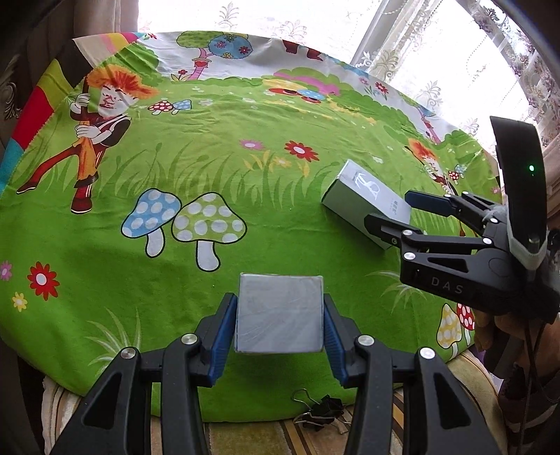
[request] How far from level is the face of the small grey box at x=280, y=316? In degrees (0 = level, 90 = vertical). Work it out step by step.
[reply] Normal (right, down, forward): [0.11, -0.42, -0.90]
Up: [0.26, -0.50, -0.83]
Result: 11 deg
